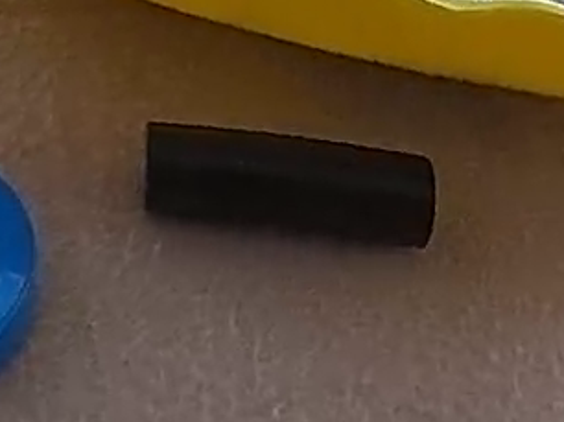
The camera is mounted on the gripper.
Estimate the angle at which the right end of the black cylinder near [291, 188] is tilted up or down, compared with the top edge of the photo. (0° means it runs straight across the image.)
7° down.

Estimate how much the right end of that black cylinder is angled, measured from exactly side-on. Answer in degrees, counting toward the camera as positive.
-6

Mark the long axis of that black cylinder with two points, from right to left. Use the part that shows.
[437, 209] and [143, 174]

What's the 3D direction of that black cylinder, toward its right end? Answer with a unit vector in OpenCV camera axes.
(0.99, 0.07, 0.10)

